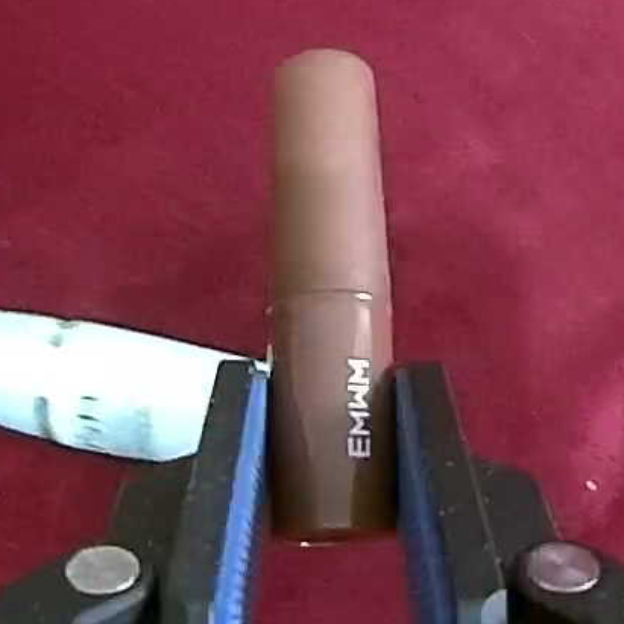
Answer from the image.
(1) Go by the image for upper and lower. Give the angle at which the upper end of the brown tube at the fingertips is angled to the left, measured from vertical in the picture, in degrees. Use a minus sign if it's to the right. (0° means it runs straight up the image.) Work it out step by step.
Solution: Ends: upper (326, 50); lower (340, 539)
Result: 2
